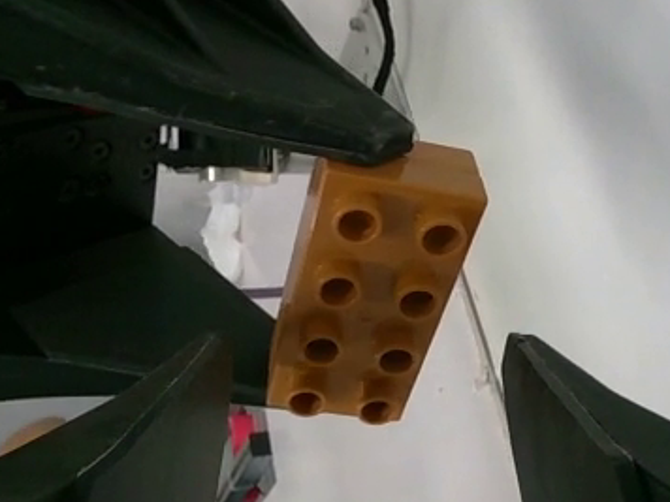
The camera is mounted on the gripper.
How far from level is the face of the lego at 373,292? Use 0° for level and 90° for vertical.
71°
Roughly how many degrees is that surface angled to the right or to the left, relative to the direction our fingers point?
0°
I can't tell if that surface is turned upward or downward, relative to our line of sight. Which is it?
Down
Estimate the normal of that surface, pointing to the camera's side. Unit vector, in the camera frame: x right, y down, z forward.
[-0.04, 0.55, -0.84]
